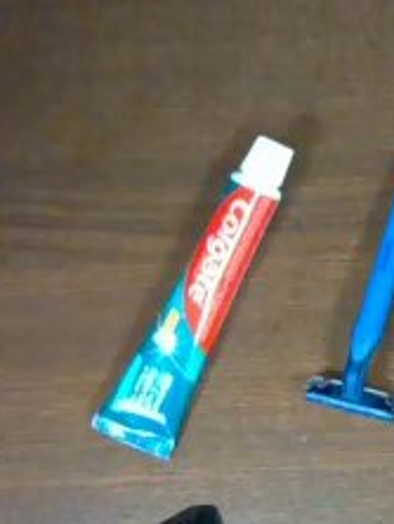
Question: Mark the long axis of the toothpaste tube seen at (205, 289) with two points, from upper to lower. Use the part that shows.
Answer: (280, 144) and (125, 447)

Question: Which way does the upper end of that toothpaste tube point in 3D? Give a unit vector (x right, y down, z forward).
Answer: [0.41, -0.90, -0.14]

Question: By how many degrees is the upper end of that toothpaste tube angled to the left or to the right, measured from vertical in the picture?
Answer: Right by 27°.

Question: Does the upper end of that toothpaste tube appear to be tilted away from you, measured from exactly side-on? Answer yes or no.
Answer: No.

